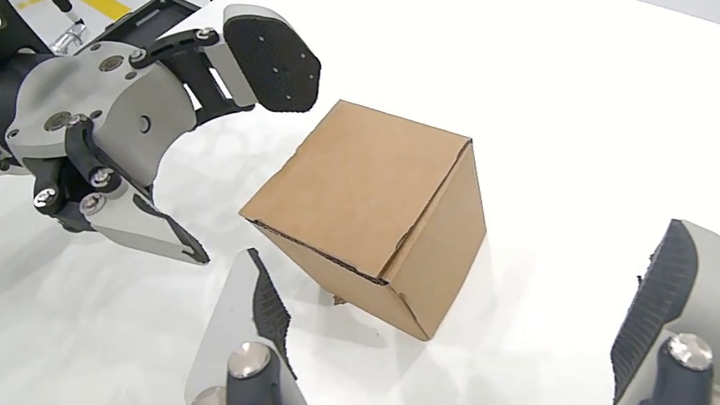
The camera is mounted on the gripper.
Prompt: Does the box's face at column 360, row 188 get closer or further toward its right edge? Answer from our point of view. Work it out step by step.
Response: Normal (right, down, forward): (-0.34, -0.53, -0.78)
Result: Closer.

